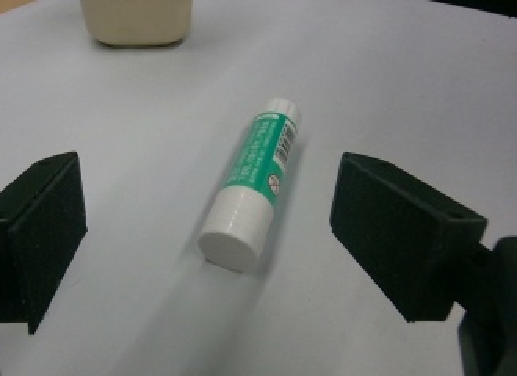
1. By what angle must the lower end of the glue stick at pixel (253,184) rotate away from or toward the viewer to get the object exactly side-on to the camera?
Turn it away from the viewer by 43°
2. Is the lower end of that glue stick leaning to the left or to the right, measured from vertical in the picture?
To the left
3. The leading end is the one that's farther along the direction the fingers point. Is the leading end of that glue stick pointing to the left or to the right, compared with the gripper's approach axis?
To the right
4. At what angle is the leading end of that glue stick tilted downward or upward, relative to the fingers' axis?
Upward by 34°
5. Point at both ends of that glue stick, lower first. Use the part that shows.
(222,266) and (285,100)
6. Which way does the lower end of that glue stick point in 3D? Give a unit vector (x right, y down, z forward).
[-0.26, 0.73, -0.64]
